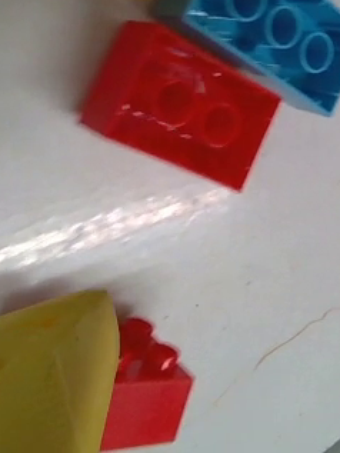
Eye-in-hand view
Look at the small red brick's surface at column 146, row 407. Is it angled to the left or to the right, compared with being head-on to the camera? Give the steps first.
Normal (right, down, forward): [0.47, 0.35, -0.81]
Result: Right
